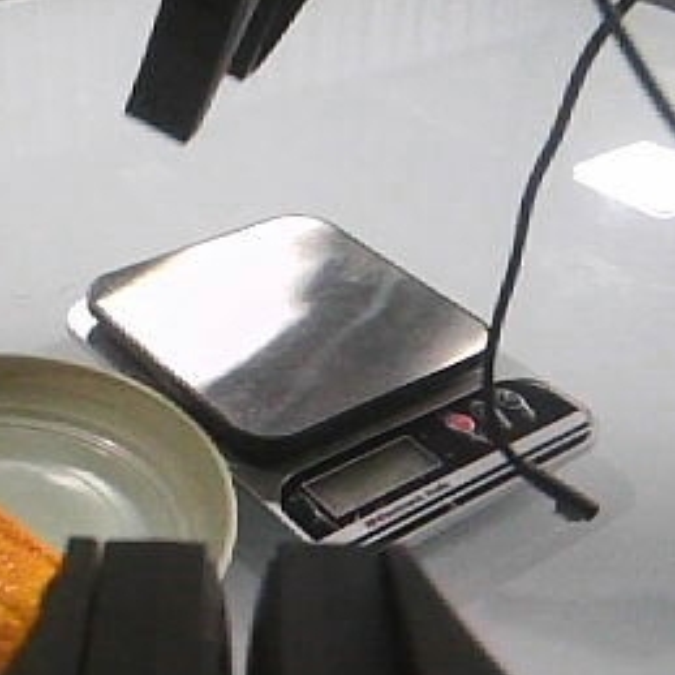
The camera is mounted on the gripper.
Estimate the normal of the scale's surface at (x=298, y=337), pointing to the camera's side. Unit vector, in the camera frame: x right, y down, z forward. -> x=0.08, y=-0.83, z=-0.55
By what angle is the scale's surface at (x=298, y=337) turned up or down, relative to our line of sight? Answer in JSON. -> {"direction": "up", "degrees": 56}
